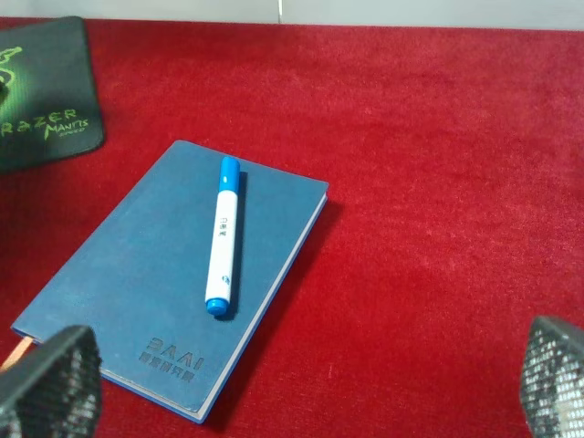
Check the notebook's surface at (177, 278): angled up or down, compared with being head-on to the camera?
up

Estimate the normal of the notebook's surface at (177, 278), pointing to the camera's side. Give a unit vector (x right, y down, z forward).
[-0.05, -0.64, -0.76]

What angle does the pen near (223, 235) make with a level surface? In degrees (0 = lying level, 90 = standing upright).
1 degree

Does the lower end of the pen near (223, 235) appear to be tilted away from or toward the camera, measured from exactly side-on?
toward the camera

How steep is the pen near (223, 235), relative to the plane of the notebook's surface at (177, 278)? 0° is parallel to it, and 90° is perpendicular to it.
0 degrees

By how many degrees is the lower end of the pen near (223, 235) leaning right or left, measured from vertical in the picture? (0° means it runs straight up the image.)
left by 6 degrees

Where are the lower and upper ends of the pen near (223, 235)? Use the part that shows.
(215, 315) and (231, 157)

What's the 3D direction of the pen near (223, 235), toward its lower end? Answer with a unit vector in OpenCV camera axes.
[0.00, 0.76, -0.65]

